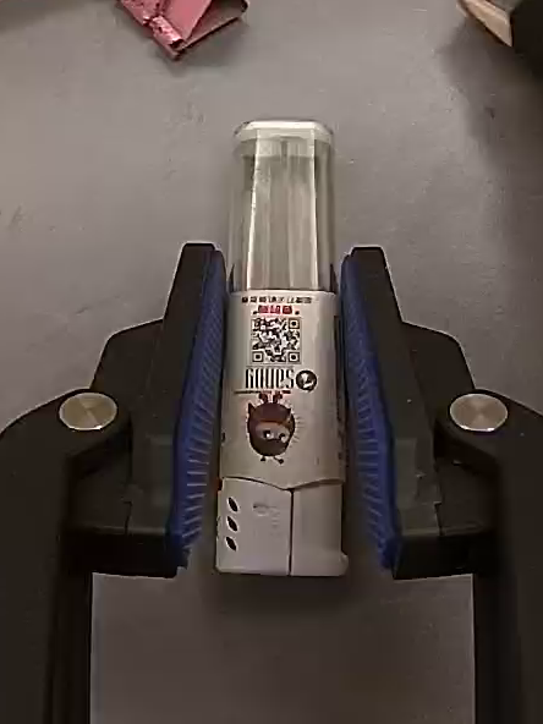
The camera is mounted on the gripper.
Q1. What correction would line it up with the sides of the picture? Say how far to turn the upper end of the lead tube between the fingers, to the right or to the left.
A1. 0°.

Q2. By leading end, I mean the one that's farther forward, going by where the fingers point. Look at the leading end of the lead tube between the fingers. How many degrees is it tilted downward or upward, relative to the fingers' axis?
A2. 37° up.

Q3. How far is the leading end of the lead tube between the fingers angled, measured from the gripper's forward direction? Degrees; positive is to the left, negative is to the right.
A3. 0

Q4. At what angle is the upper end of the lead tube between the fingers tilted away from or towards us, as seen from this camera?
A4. 19° away.

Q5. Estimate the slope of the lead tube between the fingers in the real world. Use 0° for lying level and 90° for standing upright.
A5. 2°.

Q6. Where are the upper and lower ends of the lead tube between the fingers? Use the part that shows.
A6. x=277, y=121 and x=279, y=576

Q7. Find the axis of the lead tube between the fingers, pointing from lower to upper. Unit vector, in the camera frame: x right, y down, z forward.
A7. [0.00, -0.96, 0.27]

